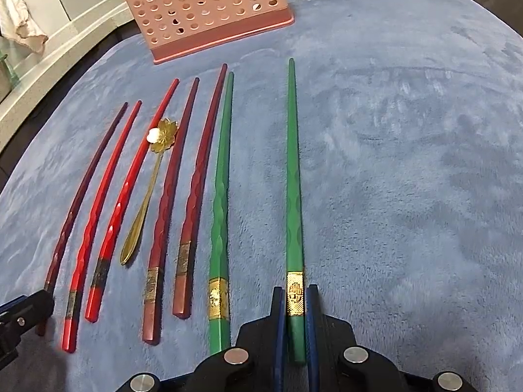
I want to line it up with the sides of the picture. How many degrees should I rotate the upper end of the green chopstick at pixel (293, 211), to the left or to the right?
Turn it to the right by 1 degree
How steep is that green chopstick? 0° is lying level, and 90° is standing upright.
1 degree
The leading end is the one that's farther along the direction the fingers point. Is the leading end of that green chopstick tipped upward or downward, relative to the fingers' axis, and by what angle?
Upward by 41 degrees
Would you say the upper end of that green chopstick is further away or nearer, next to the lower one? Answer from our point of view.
Further away
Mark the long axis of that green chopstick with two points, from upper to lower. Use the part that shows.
(291, 58) and (296, 364)
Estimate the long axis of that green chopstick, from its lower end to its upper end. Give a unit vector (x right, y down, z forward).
[0.05, -0.78, 0.63]
